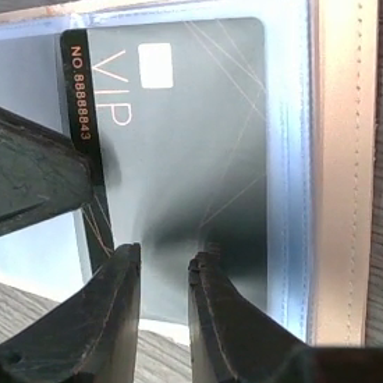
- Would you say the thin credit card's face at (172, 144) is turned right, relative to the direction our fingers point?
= No.
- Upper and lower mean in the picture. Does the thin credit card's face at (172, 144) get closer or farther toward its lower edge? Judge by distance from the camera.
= Farther.
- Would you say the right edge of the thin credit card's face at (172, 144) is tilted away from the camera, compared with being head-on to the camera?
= No.
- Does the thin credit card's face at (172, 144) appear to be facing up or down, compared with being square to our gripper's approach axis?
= Up.
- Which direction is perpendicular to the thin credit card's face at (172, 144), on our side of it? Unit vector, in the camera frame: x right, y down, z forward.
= (-0.45, 0.22, -0.87)
